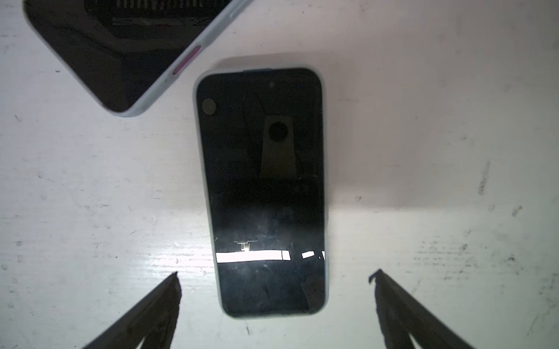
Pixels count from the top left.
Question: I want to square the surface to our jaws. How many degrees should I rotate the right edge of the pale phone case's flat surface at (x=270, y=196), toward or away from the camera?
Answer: turn it 2 degrees toward the camera

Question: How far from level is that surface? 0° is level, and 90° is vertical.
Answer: 1 degree

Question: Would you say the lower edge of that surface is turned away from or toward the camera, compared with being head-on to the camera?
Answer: away from the camera

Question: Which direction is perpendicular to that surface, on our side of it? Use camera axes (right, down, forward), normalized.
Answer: (0.04, 0.20, -0.98)

